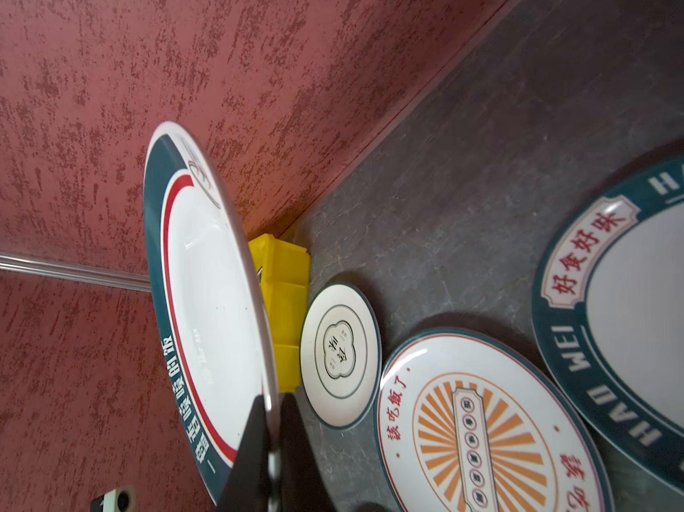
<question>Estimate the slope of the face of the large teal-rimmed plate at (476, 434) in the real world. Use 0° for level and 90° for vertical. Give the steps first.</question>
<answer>Normal (right, down, forward): (-0.75, -0.18, -0.64)
Up: (-0.76, -0.21, -0.62)
Result: 2°</answer>
